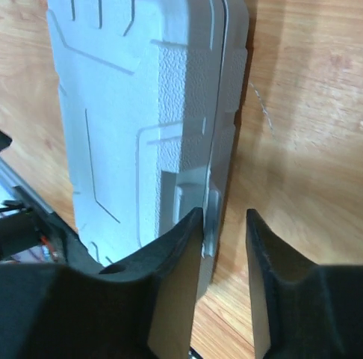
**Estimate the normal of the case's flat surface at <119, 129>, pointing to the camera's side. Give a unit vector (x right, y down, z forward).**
(-0.76, 0.29, -0.58)

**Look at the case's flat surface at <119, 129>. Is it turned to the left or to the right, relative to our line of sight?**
left

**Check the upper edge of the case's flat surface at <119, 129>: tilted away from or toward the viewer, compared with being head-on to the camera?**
toward

